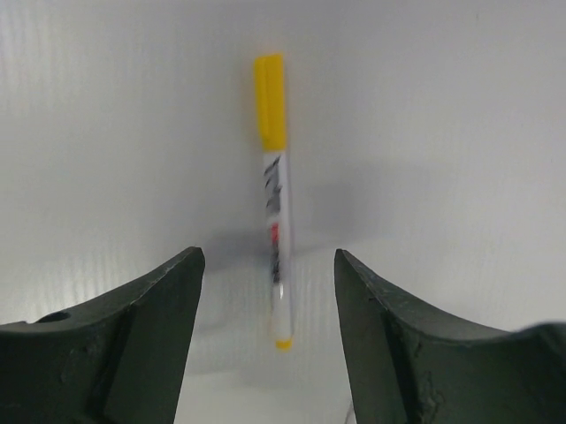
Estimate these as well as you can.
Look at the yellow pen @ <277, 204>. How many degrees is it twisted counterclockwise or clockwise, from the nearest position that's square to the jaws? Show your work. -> Ends: upper <269, 55>; lower <284, 349>
Axis, lower to upper (right, down, forward): x=-0.04, y=-0.96, z=-0.27
Fingers: x=0.01, y=-0.76, z=0.65
Result: 3° counterclockwise
